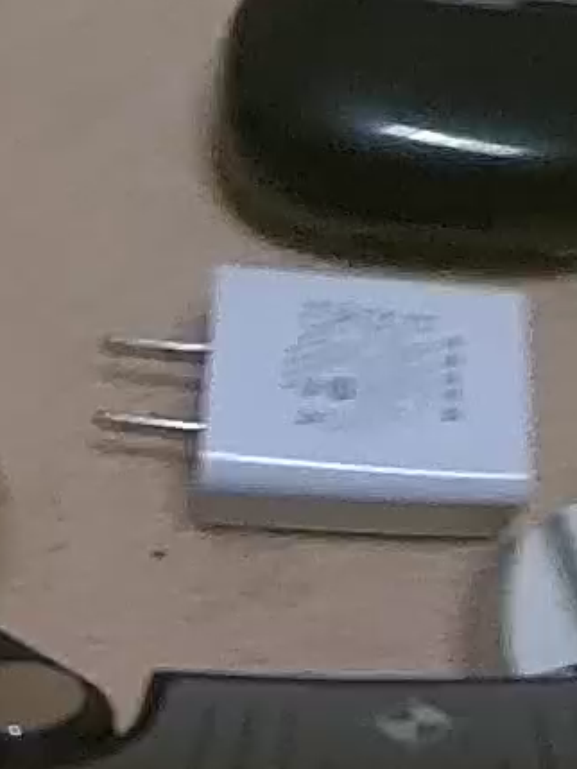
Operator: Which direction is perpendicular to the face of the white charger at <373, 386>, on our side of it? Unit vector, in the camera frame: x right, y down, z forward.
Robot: (0.09, -0.35, -0.93)
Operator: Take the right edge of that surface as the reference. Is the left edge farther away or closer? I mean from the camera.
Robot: closer
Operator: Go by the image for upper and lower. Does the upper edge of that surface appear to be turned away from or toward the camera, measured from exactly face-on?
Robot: away
